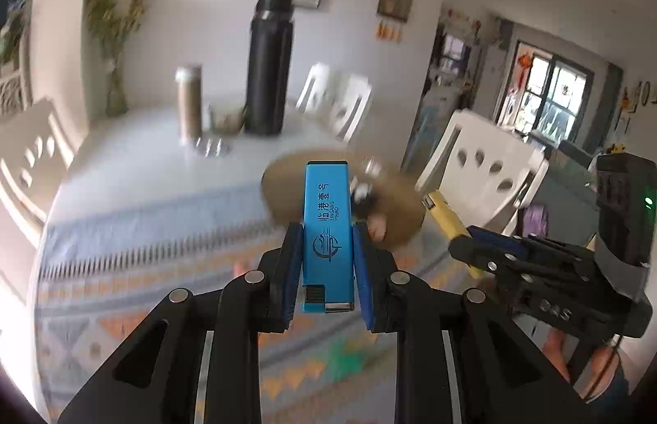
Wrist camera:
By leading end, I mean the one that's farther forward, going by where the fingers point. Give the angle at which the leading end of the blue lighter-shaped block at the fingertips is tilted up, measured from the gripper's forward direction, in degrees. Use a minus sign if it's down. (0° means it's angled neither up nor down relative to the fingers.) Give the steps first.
Ends: upper (x=325, y=161); lower (x=329, y=312)
Axis, lower to upper (right, down, forward): (-0.03, -0.91, 0.42)
Fingers: (-0.02, -0.44, 0.90)
Result: 39

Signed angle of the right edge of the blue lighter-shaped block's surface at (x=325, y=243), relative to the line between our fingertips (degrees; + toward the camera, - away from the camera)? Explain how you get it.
Normal (right, down, forward): (-0.02, -0.41, -0.91)
Line between the fingertips: (1.00, 0.00, 0.03)
Result: 3

